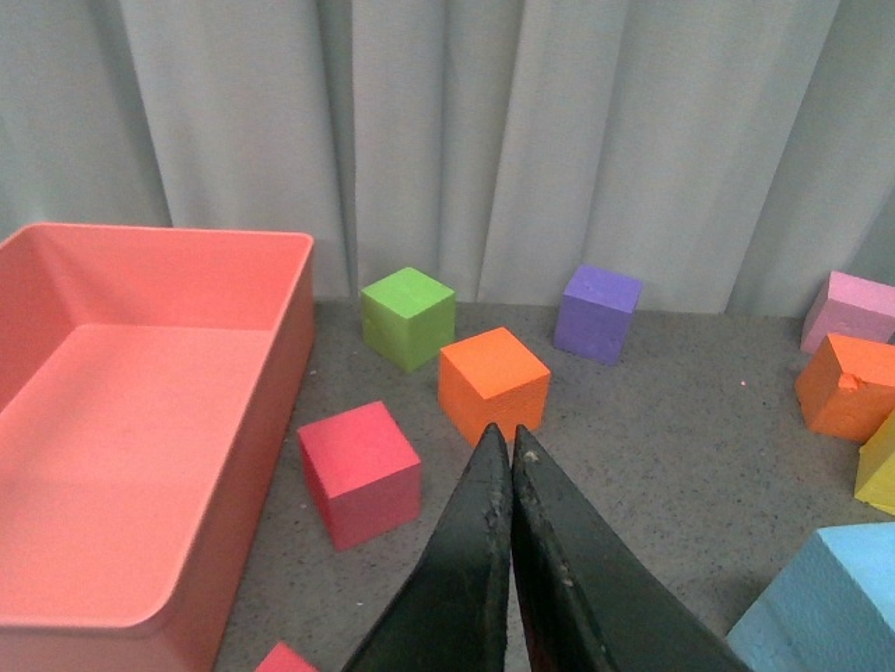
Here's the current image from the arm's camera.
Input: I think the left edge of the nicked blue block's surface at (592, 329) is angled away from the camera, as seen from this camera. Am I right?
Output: Yes.
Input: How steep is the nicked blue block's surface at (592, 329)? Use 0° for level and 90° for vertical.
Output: 87 degrees.
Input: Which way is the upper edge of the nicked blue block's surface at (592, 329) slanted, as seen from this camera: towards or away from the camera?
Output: Towards.
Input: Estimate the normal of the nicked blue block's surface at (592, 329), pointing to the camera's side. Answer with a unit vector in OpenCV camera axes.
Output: x=-0.45, y=0.56, z=-0.69
